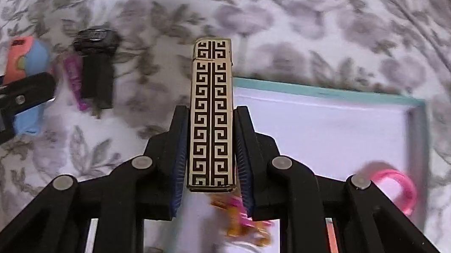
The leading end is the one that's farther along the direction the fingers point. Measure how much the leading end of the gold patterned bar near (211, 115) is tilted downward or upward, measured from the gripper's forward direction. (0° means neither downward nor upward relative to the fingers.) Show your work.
Ends: upper (213, 37); lower (209, 192)
Axis, lower to upper (right, down, forward): (0.00, -0.92, 0.38)
Fingers: (-0.06, -0.54, 0.84)
Result: 35° up.

